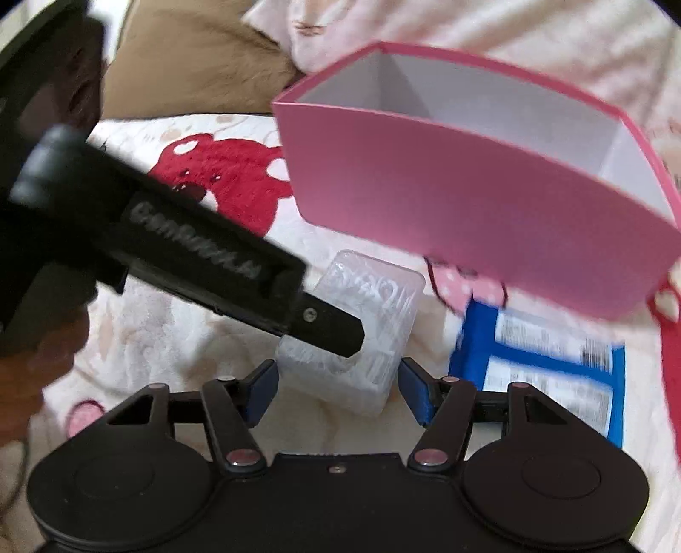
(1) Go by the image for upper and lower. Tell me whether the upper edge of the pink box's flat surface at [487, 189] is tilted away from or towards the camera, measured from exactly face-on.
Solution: towards
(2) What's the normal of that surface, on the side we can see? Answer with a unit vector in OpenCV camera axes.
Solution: (-0.42, 0.75, -0.51)
